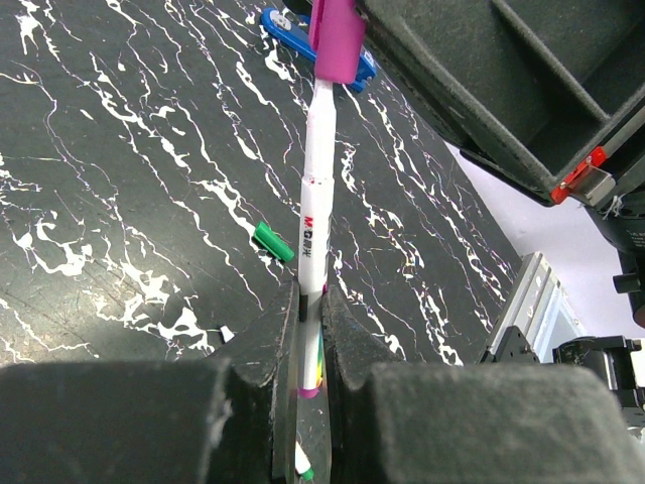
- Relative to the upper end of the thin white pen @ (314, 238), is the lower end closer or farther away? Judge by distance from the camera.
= Farther away
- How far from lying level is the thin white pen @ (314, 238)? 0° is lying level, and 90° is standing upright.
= 43 deg
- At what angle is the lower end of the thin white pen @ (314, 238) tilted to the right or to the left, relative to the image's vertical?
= 3 deg left
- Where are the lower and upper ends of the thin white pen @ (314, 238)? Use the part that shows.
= (304, 396) and (324, 79)
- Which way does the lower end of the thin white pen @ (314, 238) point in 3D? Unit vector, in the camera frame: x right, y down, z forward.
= (-0.06, 0.89, 0.45)
